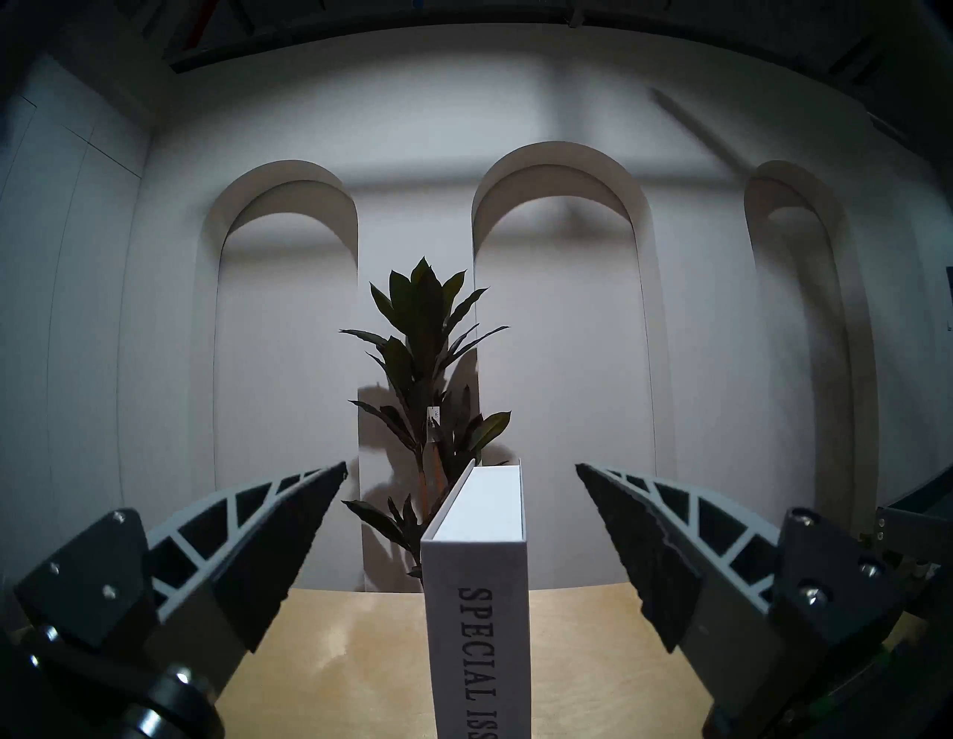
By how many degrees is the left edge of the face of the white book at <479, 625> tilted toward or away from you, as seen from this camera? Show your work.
Normal (right, down, forward): (-0.08, -0.05, -1.00)
Result: Away by 5 deg
